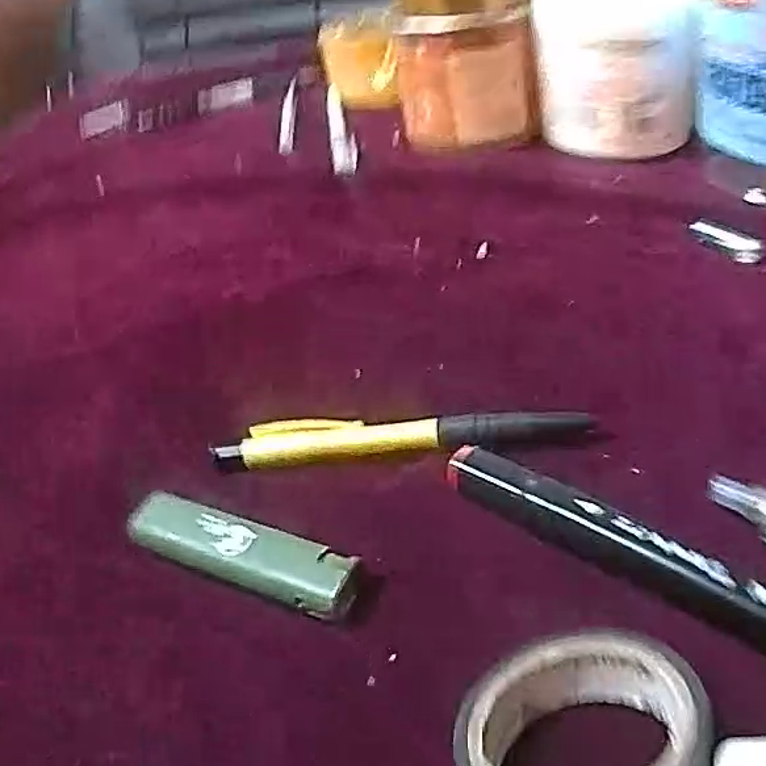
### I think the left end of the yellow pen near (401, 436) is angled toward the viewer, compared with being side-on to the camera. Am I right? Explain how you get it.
Ends: left (209, 453); right (593, 425)
Axis, right to left (right, down, forward): [-0.98, 0.08, 0.17]
Result: No.

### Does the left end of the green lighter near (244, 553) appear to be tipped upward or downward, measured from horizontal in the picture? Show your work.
Ends: left (131, 509); right (357, 596)
Result: Up.

